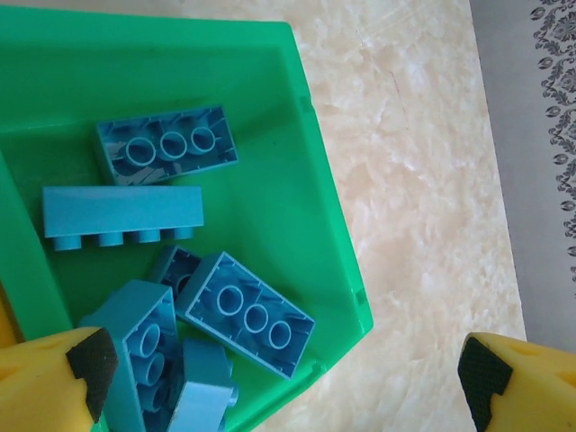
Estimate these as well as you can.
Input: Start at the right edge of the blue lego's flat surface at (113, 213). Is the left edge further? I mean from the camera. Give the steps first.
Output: Normal (right, down, forward): [0.61, -0.08, -0.79]
Result: nope
